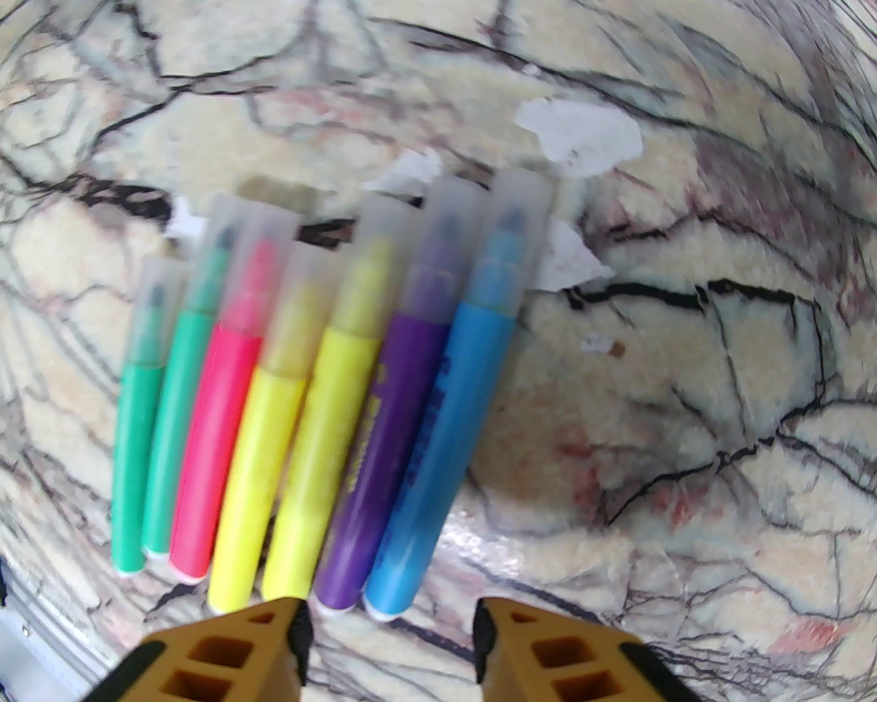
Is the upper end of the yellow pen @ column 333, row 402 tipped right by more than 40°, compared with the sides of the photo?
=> No
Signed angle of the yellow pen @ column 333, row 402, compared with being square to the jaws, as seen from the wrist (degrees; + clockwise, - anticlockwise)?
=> 18
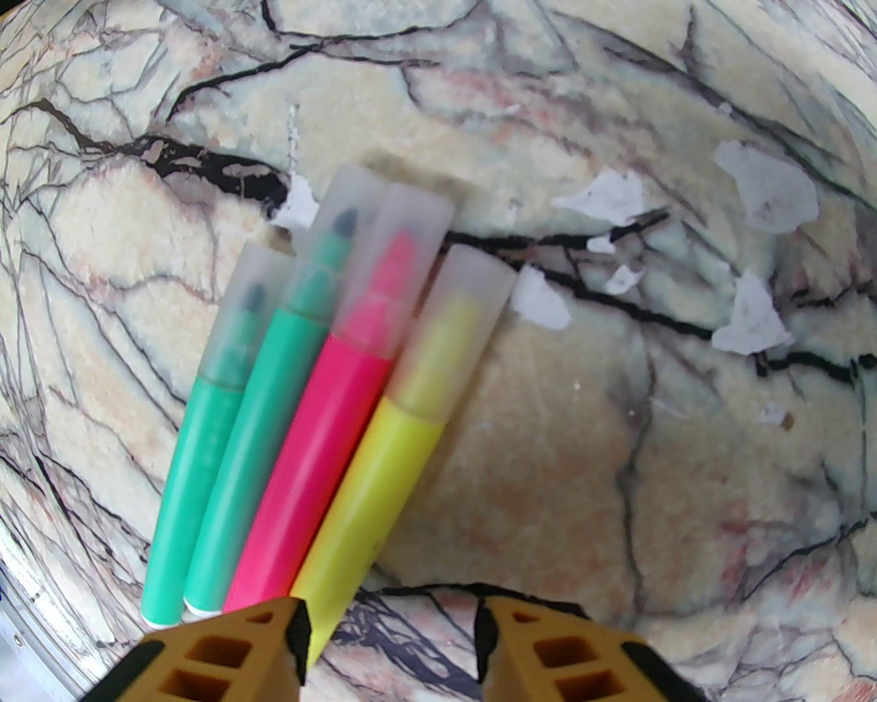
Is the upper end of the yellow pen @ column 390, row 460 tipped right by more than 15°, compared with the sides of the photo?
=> Yes
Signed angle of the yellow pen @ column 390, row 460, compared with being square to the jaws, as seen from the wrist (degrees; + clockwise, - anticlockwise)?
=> 27
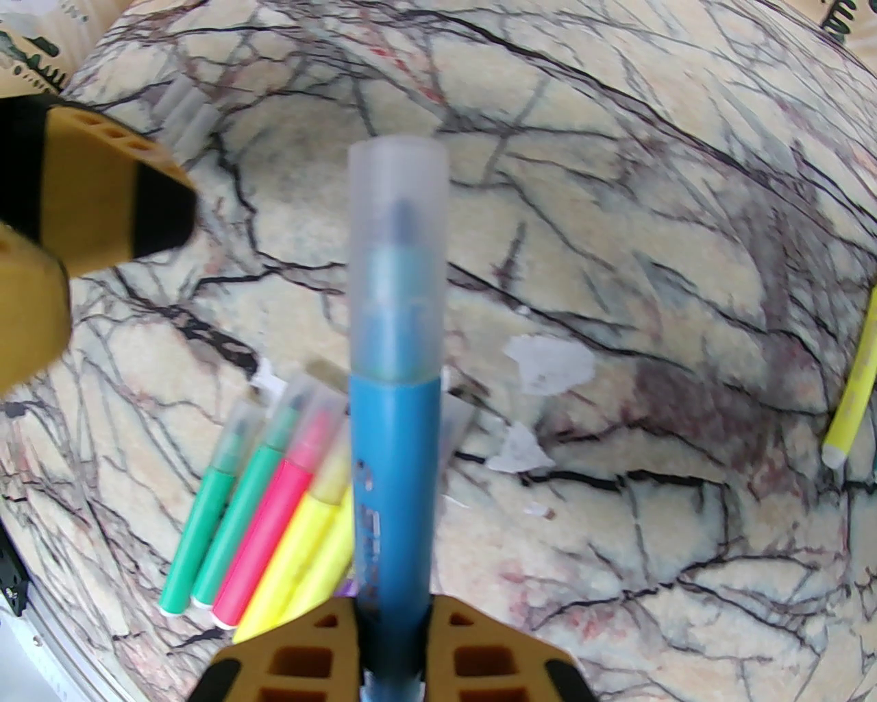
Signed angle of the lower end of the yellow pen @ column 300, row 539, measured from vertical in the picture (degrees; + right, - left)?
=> -27
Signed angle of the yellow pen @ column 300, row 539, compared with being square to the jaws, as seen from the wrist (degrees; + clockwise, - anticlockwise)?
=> 31
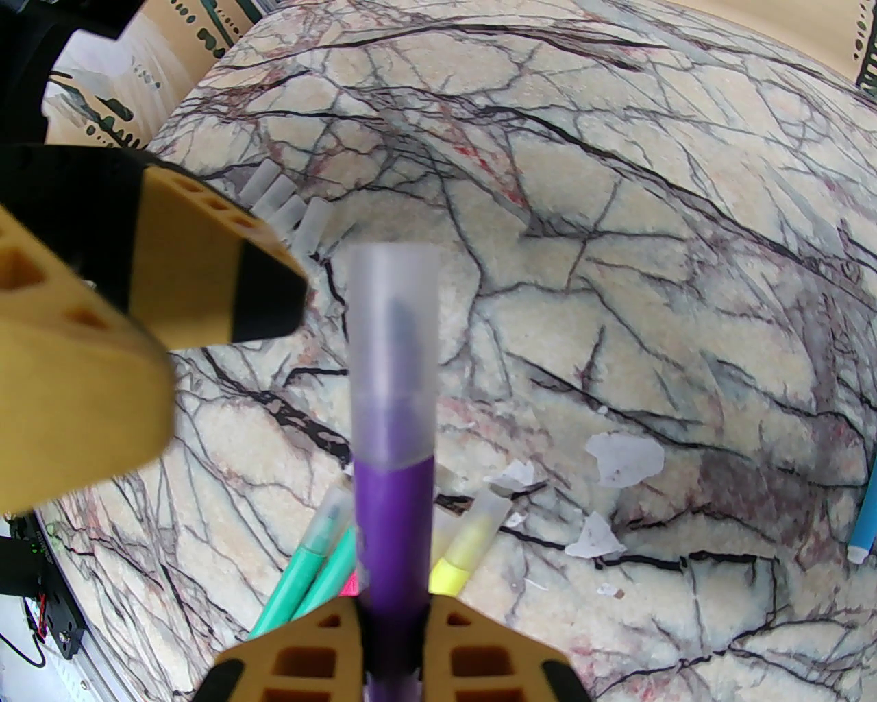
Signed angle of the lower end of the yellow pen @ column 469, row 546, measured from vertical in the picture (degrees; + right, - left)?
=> -33
